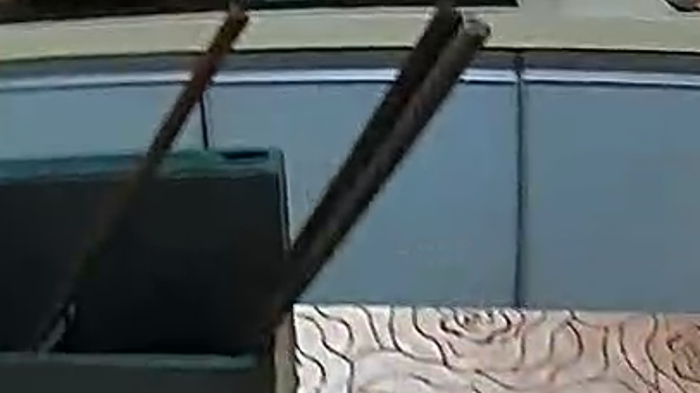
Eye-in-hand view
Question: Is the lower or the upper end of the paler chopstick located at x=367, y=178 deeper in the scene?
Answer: lower

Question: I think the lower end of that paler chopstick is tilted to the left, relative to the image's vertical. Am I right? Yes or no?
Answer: yes

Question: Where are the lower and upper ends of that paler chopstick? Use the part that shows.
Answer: x=249, y=334 and x=480, y=22

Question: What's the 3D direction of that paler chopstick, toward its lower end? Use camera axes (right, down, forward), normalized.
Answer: (-0.53, 0.70, 0.47)

